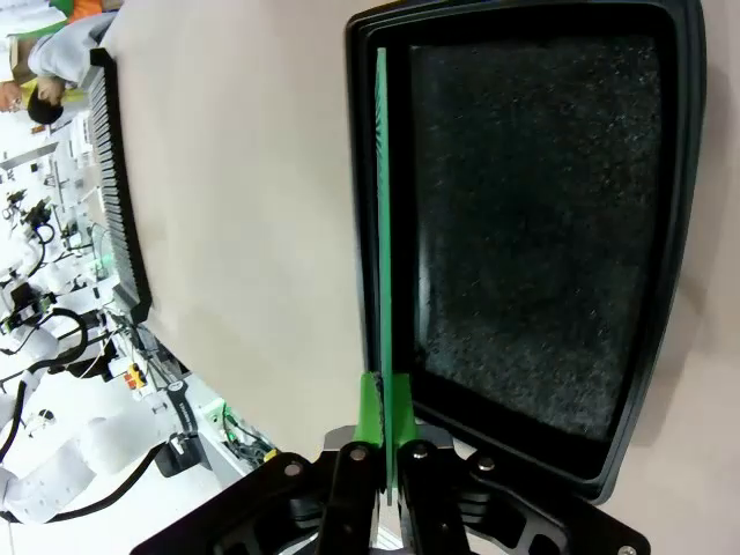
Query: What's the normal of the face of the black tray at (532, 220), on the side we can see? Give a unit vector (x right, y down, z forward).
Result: (-0.73, 0.27, -0.63)
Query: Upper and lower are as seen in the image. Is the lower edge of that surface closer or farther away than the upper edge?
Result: Farther away.
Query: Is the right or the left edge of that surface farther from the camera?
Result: Left.
